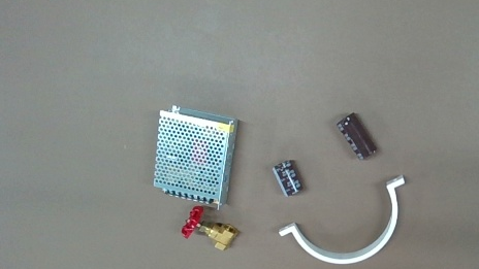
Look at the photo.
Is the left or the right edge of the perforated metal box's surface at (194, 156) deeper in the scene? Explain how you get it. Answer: Normal (right, down, forward): x=-0.33, y=0.10, z=-0.94
Result: Left
